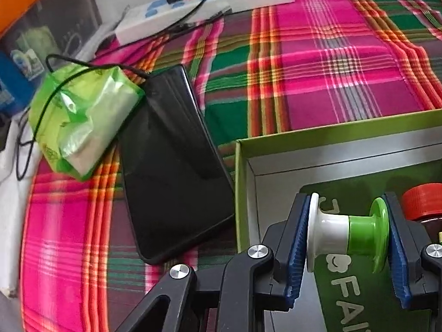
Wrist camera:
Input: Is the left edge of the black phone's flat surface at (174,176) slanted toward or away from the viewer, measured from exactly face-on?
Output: Away.
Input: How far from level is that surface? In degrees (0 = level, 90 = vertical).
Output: 2°.
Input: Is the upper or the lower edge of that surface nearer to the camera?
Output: Lower.
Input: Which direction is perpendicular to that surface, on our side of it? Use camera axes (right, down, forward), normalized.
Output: [-0.33, -0.49, -0.81]
